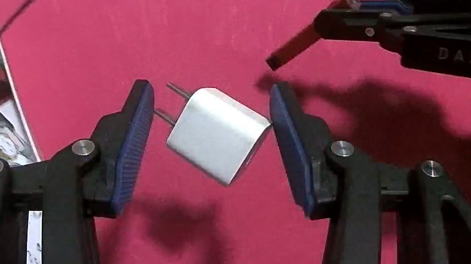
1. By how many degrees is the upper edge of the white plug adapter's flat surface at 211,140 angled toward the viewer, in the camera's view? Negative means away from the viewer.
10
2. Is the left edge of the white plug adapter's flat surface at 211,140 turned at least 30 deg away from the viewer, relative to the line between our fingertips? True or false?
False.
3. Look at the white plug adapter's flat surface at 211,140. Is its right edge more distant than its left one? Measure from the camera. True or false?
False.
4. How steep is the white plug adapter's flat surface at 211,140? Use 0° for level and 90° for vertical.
39 deg.
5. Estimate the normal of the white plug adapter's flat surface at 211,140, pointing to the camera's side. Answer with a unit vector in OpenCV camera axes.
(-0.25, 0.15, -0.96)
